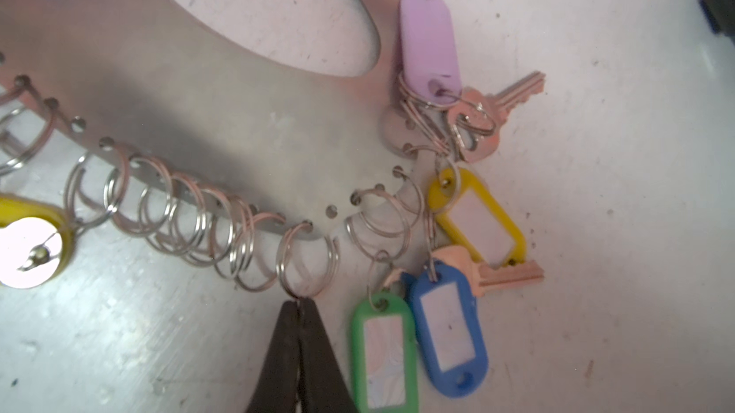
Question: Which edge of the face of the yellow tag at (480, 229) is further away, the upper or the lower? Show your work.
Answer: Normal (right, down, forward): x=0.44, y=0.12, z=-0.89
Result: lower

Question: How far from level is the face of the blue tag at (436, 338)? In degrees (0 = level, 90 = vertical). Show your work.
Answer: Normal (right, down, forward): x=0.35, y=0.07, z=-0.93
Up: x=0.41, y=0.09, z=-0.91
Result: 4°

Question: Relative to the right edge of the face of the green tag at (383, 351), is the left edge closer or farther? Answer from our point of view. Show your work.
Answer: Normal (right, down, forward): x=0.41, y=0.16, z=-0.90
Result: closer

